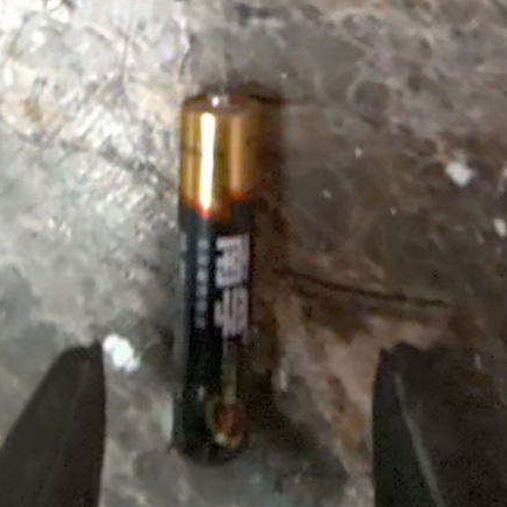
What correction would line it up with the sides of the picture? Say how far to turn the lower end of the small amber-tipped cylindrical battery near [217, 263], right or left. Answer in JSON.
{"turn": "right", "degrees": 1}

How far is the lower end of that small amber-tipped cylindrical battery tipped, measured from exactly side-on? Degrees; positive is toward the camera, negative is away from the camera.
-31

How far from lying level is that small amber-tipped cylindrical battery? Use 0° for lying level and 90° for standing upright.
5 degrees.

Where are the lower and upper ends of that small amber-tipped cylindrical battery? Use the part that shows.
[212, 462] and [221, 91]

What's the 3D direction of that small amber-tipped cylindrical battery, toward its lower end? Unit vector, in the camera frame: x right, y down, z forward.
x=-0.04, y=0.88, z=0.48

